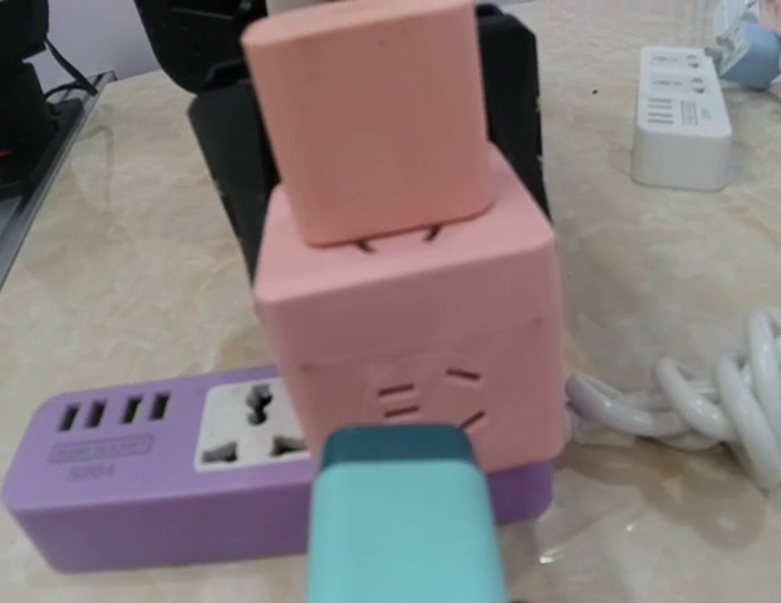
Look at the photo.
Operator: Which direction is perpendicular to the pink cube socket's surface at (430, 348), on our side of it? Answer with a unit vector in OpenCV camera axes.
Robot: (0.06, 0.51, -0.86)
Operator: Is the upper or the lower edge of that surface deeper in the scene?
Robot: The lower edge
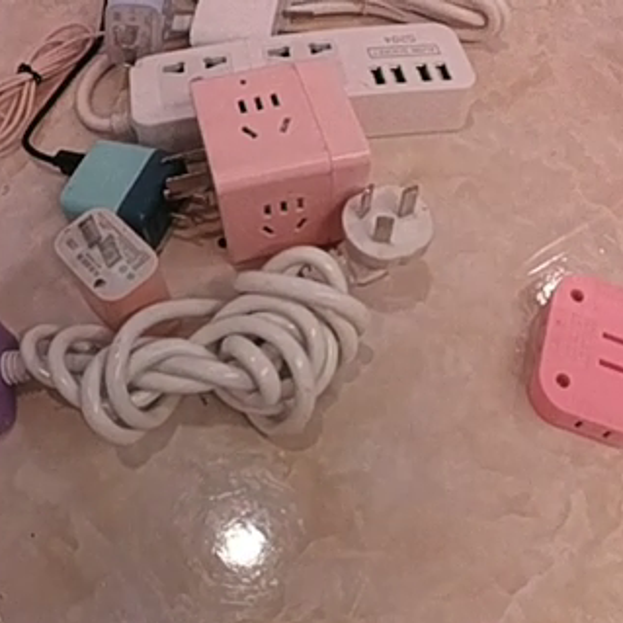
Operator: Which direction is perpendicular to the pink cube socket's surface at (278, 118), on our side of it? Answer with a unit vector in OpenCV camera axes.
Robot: (0.01, -0.43, -0.90)
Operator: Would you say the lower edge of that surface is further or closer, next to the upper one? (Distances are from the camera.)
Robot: Closer
